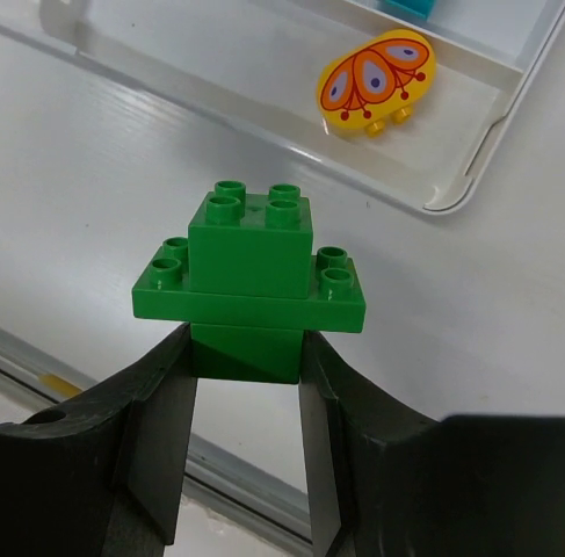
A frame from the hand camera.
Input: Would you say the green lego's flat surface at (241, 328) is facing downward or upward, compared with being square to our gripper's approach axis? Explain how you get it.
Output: Normal (right, down, forward): (-0.02, 0.42, -0.91)
Fingers: (-0.02, -0.77, 0.64)
Result: Up.
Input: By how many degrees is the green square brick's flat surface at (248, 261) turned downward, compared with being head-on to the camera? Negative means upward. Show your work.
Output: Normal (right, down, forward): (-0.02, 0.39, -0.92)
Result: 21
